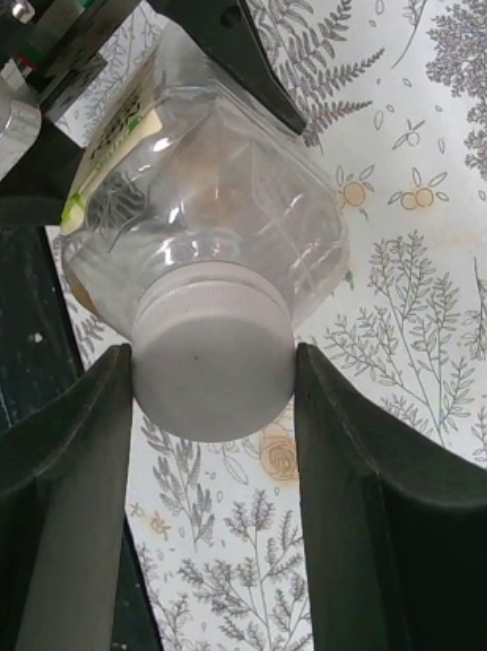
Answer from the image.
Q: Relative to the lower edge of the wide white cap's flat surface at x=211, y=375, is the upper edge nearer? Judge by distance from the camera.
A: Yes
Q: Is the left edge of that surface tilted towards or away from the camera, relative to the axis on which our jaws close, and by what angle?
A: Towards the camera by 3 deg
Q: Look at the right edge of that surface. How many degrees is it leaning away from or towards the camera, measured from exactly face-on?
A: Away from the camera by 2 deg
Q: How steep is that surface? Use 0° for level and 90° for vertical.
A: 28 deg
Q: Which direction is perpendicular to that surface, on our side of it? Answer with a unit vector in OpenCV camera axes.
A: (0.08, 0.43, -0.90)
